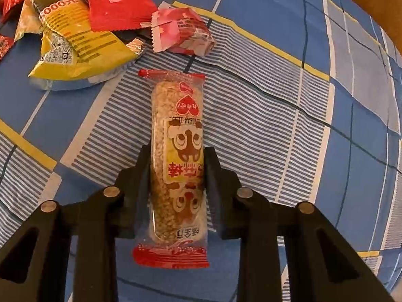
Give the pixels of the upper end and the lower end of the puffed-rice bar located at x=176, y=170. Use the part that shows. x=177, y=70 and x=176, y=268
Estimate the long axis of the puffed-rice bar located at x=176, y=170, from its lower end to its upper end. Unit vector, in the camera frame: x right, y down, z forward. (-0.02, -1.00, 0.09)
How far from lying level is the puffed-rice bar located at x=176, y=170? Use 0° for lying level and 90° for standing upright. 1 degree
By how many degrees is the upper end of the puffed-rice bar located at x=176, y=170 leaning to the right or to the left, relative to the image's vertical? 0 degrees
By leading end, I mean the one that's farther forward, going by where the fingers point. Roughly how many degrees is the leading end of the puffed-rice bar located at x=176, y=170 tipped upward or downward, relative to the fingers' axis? upward by 55 degrees
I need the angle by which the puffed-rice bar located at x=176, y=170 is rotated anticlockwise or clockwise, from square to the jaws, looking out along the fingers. 0 degrees
